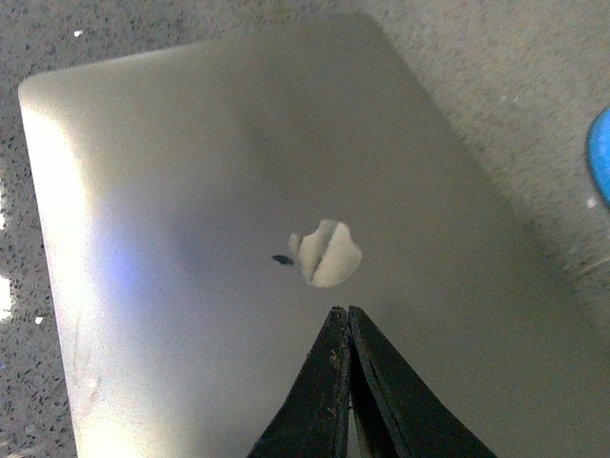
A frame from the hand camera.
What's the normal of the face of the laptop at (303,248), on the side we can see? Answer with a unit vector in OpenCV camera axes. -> (0.14, -0.46, -0.87)
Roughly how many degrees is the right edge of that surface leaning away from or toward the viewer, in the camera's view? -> Away by 9 degrees
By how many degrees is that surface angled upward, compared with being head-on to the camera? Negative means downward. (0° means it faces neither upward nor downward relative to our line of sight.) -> 25
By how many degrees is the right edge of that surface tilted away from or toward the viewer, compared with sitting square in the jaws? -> Away by 8 degrees
